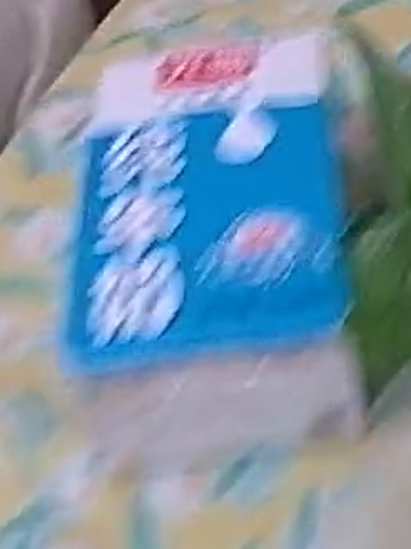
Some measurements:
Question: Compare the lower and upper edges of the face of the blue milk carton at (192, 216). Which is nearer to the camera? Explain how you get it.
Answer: Normal (right, down, forward): [-0.19, -0.66, -0.72]
Result: Lower.

